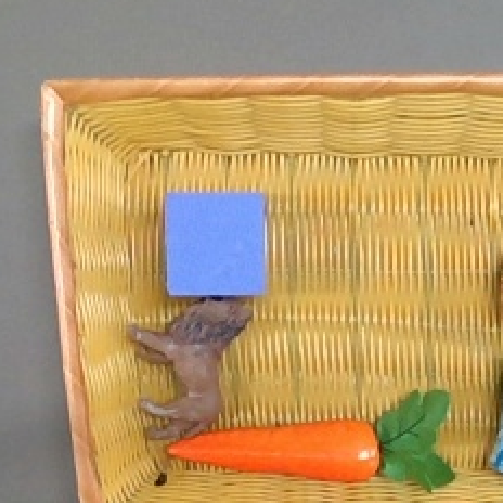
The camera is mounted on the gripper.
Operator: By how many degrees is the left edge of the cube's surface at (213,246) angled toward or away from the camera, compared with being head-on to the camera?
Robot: Away from the camera by 7°.
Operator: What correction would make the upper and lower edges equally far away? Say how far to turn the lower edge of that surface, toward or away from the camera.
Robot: Turn it away from the camera by 3°.
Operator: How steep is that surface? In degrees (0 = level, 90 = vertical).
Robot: 0°.
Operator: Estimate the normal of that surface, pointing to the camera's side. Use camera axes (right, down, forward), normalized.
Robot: (-0.09, -0.04, -1.00)
